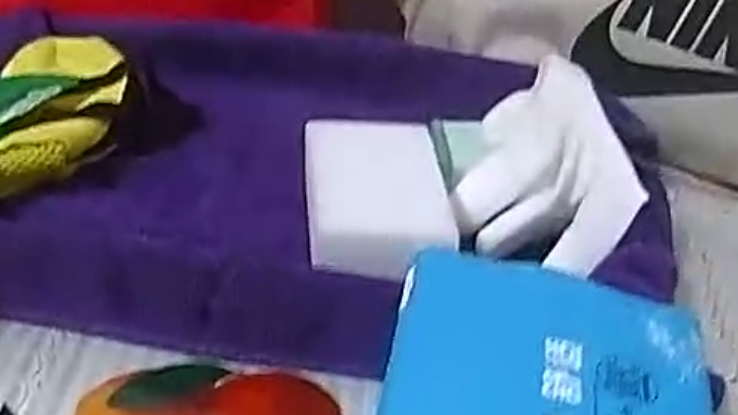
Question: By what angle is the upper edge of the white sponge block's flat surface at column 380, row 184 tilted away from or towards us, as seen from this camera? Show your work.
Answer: Normal (right, down, forward): x=0.06, y=-0.83, z=-0.56
Result: 57° away

